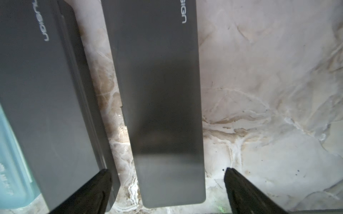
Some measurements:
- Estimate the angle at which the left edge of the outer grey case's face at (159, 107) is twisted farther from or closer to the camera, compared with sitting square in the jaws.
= 1 degree closer.
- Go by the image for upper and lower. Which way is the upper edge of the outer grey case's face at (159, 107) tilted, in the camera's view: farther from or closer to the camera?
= Closer.
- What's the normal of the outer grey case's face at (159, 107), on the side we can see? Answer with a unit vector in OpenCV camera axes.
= x=0.02, y=0.25, z=-0.97
